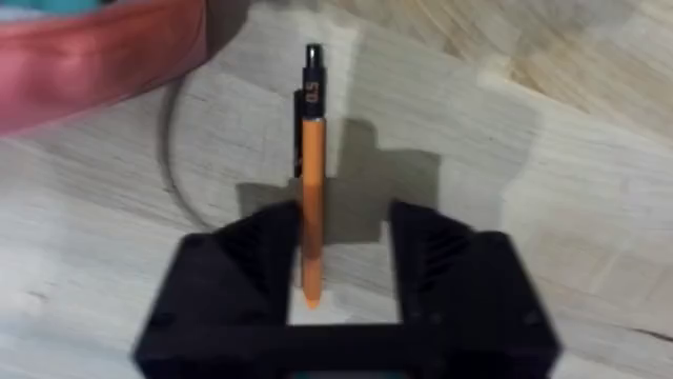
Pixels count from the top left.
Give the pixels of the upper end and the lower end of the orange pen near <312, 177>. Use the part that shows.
<313, 44> and <312, 307>
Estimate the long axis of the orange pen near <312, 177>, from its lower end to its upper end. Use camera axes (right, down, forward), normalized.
x=0.03, y=-0.91, z=-0.41
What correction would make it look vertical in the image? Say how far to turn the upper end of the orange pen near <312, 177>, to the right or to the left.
0°
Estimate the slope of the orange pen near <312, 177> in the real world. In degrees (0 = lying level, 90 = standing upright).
0°
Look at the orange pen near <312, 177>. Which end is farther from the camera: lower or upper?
lower
